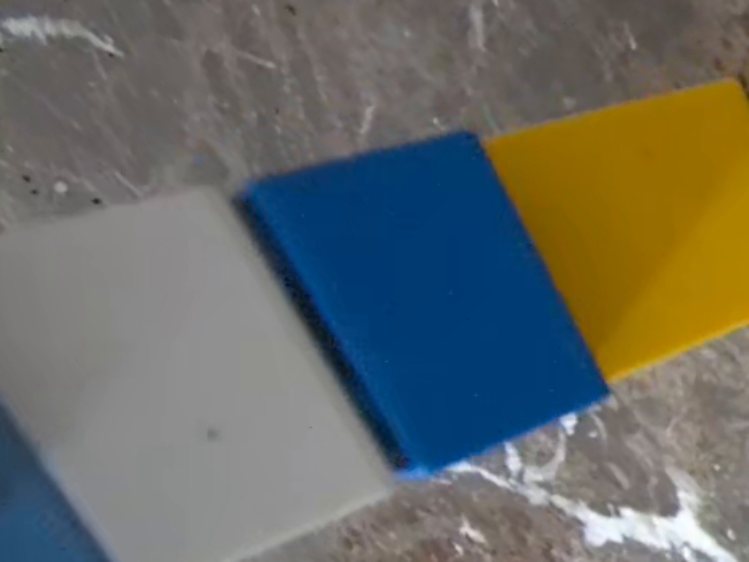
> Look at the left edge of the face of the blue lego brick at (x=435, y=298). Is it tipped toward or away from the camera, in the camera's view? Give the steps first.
Normal (right, down, forward): x=0.33, y=-0.15, z=-0.93
Result: toward
